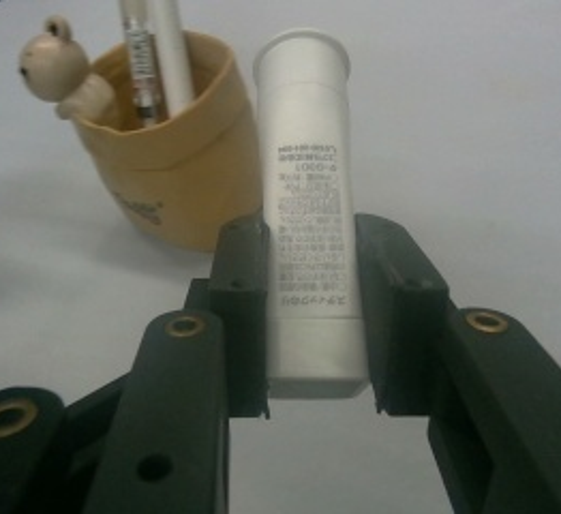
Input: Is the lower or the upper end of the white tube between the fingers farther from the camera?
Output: Upper
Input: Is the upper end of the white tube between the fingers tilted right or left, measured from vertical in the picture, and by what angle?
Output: Left by 3°
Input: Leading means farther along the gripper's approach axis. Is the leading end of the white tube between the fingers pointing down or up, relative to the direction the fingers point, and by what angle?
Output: Up by 45°
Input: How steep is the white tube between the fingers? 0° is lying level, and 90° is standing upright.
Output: 10°
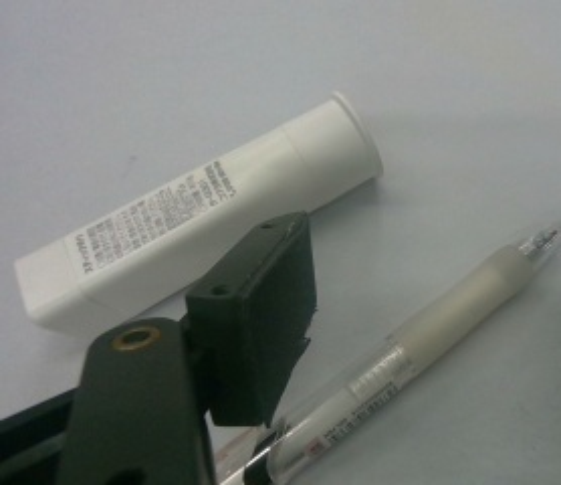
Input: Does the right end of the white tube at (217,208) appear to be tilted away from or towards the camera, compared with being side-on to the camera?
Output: Towards
